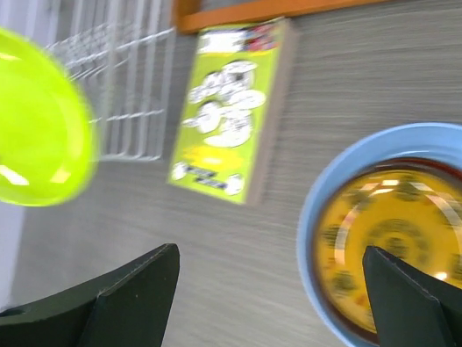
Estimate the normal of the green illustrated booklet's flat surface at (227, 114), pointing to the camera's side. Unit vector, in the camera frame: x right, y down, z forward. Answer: x=-0.65, y=-0.16, z=-0.75
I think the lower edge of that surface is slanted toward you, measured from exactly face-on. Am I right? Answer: yes
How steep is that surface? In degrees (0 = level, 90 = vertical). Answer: 1 degree
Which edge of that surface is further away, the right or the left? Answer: the left edge
